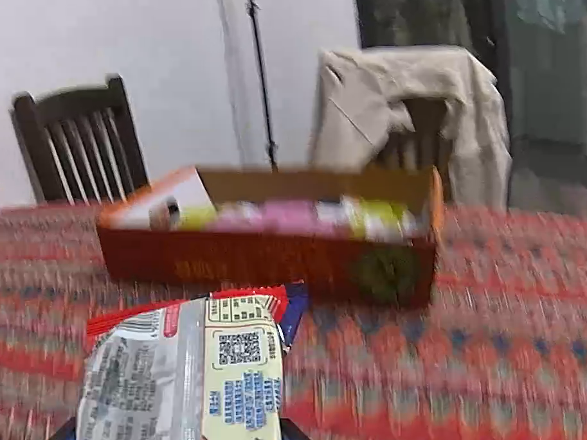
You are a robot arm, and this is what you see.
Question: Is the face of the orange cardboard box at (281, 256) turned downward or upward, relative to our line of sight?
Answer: Downward.

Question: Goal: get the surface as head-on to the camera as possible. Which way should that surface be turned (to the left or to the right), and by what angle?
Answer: Turn it 19 degrees to the right.

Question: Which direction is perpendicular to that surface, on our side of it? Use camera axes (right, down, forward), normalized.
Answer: x=-0.27, y=0.36, z=-0.89

